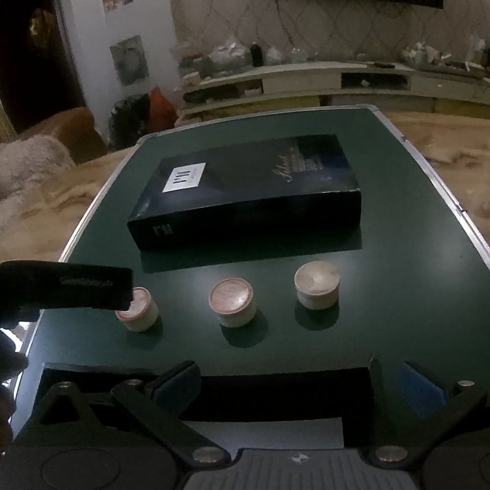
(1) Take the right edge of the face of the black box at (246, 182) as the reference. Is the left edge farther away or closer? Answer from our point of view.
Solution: Farther away
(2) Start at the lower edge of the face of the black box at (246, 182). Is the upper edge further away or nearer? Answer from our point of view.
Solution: Further away
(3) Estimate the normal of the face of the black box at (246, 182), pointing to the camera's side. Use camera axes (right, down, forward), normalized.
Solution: (-0.20, -0.73, -0.66)
